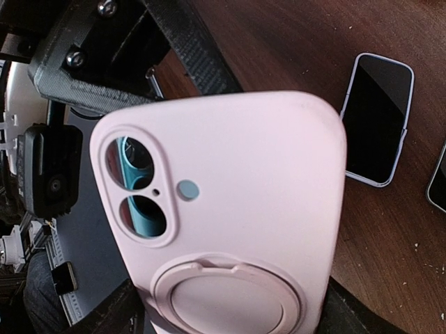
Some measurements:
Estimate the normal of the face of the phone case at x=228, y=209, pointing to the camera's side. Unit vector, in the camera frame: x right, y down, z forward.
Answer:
[-0.18, 0.28, -0.94]
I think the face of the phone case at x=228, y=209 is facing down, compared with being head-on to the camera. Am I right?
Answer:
Yes
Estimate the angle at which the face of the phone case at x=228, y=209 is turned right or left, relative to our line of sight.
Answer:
10 degrees left
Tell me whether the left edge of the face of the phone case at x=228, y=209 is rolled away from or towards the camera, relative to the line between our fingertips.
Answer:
Away
